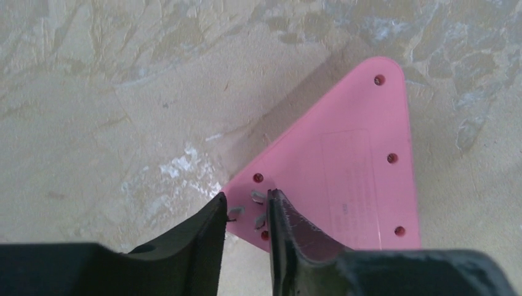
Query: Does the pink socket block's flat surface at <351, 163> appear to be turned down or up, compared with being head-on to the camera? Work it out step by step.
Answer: Normal (right, down, forward): [-0.05, 0.09, -0.99]
Result: Down
